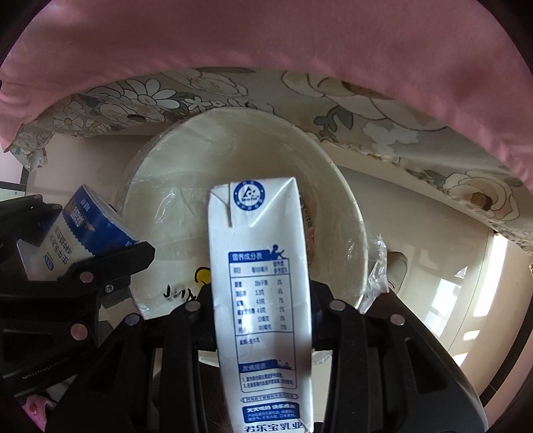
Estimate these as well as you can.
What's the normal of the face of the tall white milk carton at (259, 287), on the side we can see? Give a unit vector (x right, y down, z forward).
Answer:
(0.01, -0.26, -0.96)
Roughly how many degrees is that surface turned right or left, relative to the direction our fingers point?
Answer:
0 deg.
